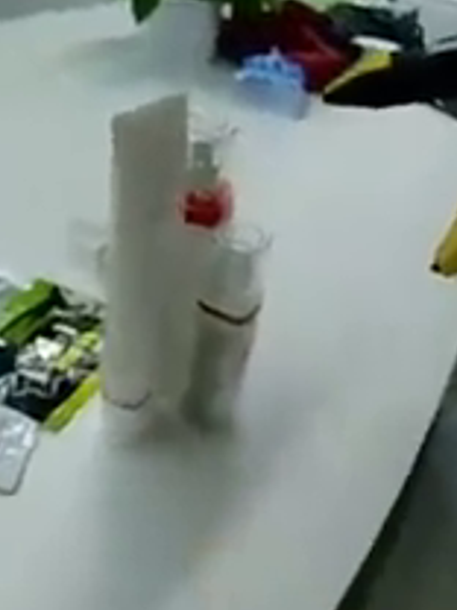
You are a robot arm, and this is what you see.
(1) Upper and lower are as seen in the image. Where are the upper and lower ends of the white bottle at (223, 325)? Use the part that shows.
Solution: (237, 222) and (205, 427)
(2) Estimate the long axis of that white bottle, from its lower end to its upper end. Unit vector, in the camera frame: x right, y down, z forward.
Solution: x=0.14, y=-0.83, z=-0.53
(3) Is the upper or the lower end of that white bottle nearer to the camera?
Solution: The upper end
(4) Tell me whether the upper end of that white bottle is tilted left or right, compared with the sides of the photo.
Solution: Right
